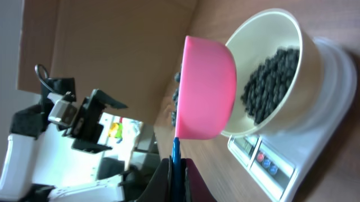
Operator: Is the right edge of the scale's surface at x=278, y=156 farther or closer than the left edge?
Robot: closer
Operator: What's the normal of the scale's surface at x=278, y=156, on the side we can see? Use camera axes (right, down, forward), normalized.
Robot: x=-0.94, y=-0.16, z=-0.31
